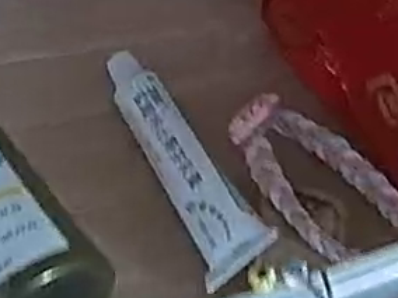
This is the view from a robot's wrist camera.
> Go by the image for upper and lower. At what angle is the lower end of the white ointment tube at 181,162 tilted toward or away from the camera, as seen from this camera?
Toward by 30 degrees.
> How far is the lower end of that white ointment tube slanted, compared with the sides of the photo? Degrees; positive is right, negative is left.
33
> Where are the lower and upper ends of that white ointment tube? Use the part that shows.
251,269 and 113,54
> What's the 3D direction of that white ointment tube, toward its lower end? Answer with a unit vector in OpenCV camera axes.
(0.48, 0.73, -0.49)
